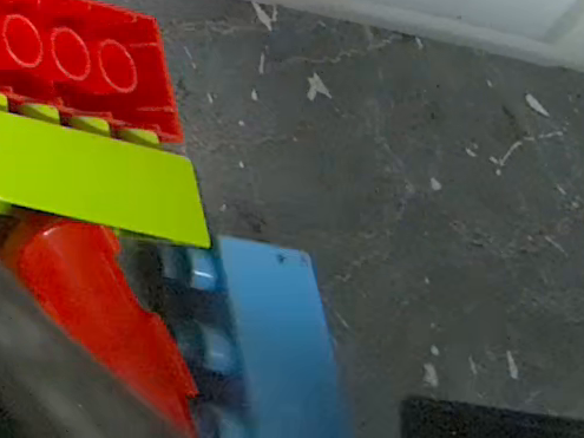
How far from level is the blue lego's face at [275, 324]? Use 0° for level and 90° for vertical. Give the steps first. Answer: Normal (right, down, forward): [0.84, -0.06, -0.54]
Up: [0.82, -0.10, -0.56]
Result: 3 degrees
